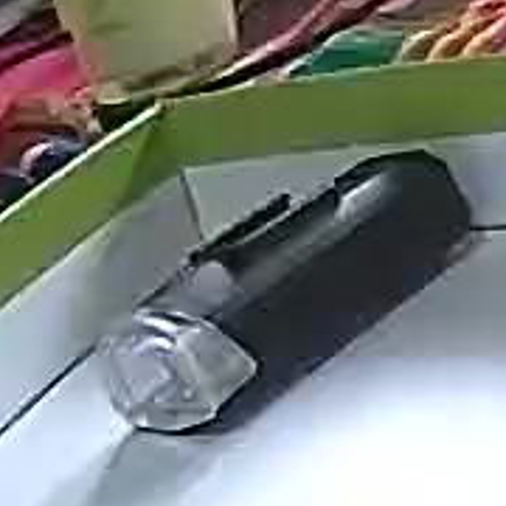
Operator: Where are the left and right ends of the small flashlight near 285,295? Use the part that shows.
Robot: 121,420 and 454,177
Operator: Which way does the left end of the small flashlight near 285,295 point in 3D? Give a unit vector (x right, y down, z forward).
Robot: (-0.71, 0.48, -0.52)
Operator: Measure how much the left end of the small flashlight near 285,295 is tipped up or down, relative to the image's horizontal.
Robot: down by 36°
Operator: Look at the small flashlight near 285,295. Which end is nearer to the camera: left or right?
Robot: the left end
